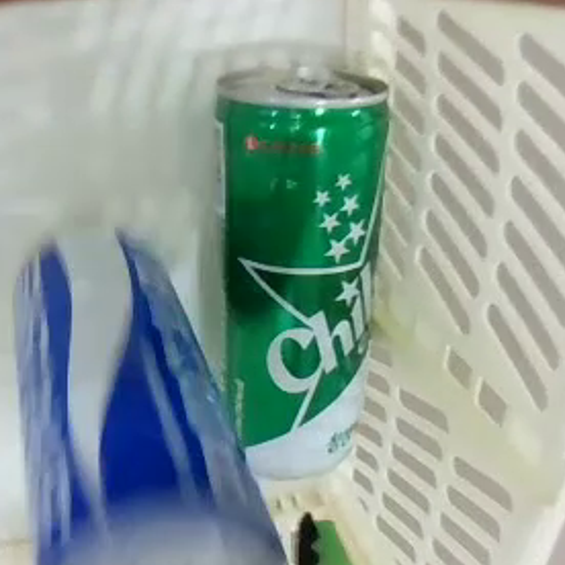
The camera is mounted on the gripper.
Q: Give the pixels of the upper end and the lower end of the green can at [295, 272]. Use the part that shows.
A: [295, 68] and [287, 477]
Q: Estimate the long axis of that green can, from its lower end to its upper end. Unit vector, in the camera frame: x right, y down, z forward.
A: x=0.02, y=-0.92, z=-0.40
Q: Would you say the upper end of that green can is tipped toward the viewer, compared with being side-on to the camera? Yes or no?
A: yes
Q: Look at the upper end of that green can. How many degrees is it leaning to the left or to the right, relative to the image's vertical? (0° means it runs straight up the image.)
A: 1° right
